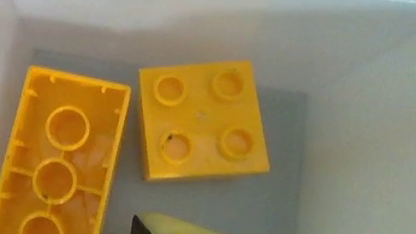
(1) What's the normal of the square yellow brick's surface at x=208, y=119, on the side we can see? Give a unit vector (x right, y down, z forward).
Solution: x=0.10, y=-0.21, z=-0.97
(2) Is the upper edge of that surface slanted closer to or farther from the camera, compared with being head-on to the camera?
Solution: farther from the camera
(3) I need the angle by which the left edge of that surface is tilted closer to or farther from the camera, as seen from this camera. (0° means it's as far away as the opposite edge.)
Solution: closer to the camera by 6°
